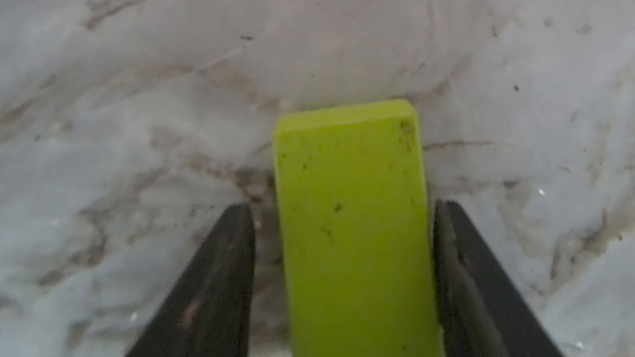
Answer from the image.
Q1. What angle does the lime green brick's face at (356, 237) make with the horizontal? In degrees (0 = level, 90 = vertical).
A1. 3 degrees

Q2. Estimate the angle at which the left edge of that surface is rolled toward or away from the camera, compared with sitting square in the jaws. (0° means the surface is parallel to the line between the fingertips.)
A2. 0 degrees

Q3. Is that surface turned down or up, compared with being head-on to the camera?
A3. down

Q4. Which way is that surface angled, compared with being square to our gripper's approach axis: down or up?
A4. up

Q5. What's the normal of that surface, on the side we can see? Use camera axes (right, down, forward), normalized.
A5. [-0.05, 0.30, -0.95]

